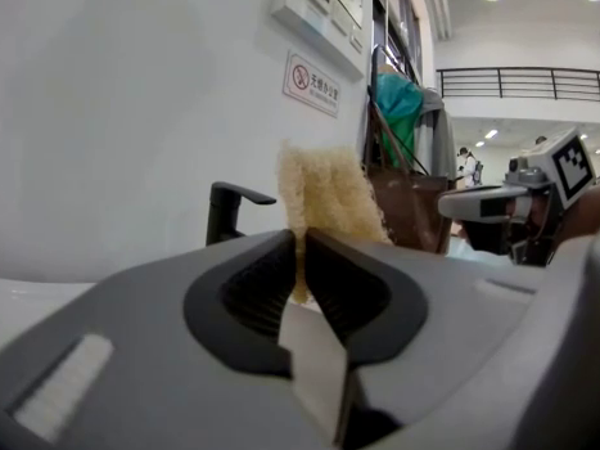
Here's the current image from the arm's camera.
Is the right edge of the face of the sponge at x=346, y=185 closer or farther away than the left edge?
farther away
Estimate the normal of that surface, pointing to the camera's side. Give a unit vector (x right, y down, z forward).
x=0.31, y=0.10, z=-0.95
